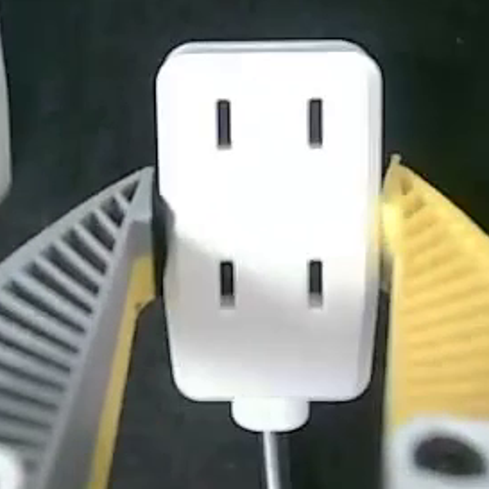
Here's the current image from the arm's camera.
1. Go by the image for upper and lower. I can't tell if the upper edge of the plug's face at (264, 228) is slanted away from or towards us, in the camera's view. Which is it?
towards us
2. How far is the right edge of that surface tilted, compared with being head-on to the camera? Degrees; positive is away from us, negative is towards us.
-1
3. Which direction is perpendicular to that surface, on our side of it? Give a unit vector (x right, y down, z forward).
[-0.05, 0.28, -0.96]
